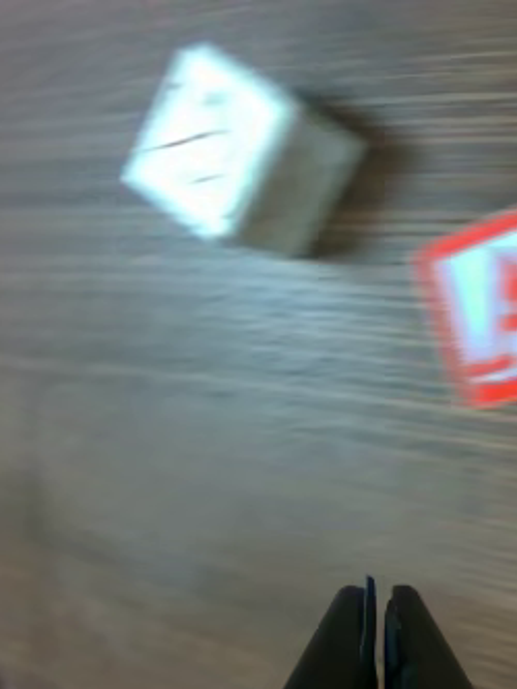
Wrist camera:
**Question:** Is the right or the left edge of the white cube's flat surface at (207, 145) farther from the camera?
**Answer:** Left

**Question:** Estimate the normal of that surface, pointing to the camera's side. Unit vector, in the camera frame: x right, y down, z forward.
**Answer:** [-0.53, 0.01, -0.85]

